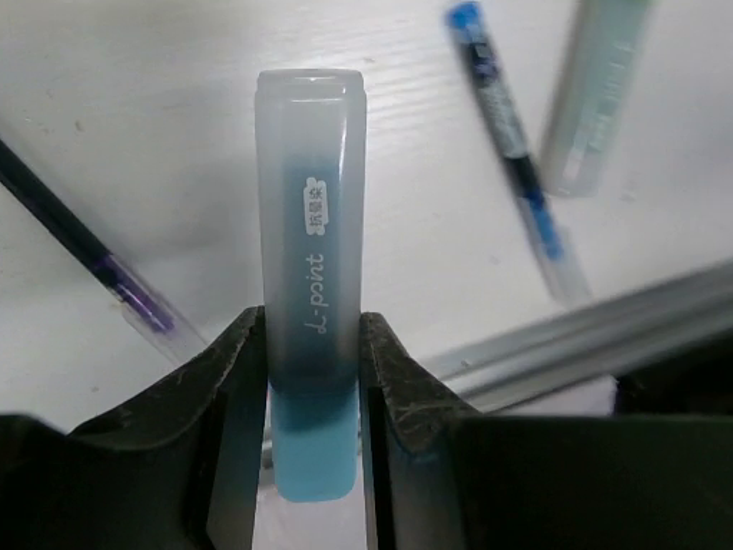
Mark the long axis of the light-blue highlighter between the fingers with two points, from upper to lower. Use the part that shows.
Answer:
column 314, row 69 and column 313, row 502
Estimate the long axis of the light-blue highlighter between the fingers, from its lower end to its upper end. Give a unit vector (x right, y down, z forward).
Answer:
[0.04, -0.89, -0.45]
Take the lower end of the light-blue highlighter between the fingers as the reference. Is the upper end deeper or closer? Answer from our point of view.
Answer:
closer
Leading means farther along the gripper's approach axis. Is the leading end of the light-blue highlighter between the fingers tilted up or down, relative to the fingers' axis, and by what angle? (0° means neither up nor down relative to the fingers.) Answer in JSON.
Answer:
{"direction": "up", "degrees": 65}
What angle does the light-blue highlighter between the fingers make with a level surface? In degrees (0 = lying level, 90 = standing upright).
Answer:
2 degrees
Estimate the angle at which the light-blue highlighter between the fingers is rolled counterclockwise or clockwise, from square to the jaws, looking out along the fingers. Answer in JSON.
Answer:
{"direction": "clockwise", "degrees": 2}
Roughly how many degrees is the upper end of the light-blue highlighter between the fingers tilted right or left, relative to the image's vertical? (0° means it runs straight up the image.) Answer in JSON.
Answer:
{"direction": "none", "degrees": 0}
